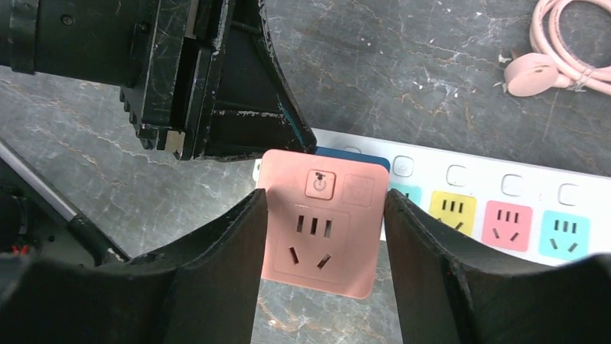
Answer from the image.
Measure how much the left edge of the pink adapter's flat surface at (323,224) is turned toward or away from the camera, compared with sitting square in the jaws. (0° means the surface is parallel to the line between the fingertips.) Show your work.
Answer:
Normal (right, down, forward): (-0.17, 0.00, -0.98)
Line between the fingertips: (1.00, 0.00, -0.07)
Result: Away by 6°.
